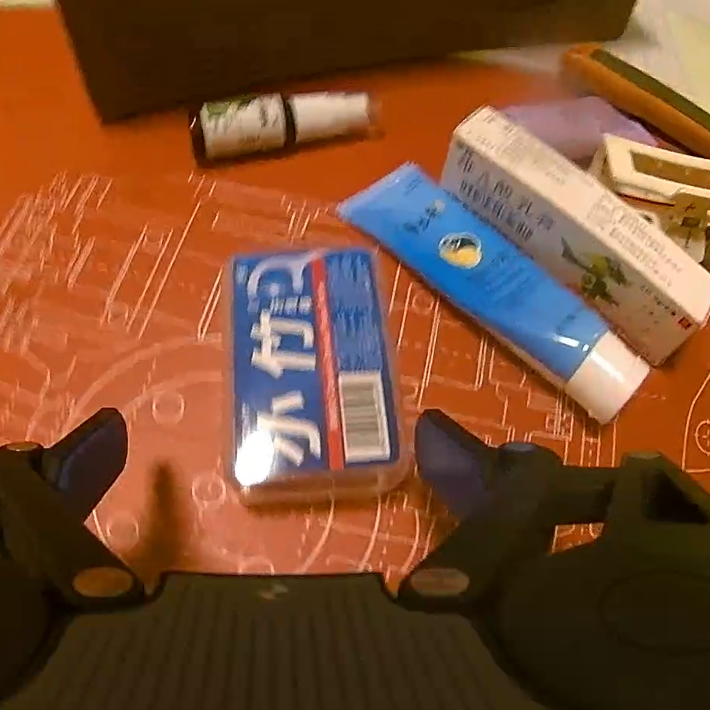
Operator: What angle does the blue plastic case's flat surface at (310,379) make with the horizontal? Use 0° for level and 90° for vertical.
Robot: 1 deg.
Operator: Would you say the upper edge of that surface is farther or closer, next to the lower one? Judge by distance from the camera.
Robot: Farther.
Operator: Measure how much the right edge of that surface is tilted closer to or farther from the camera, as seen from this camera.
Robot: Farther by 1 deg.
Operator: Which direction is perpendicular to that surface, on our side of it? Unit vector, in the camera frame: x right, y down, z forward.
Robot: [0.08, -0.39, -0.92]
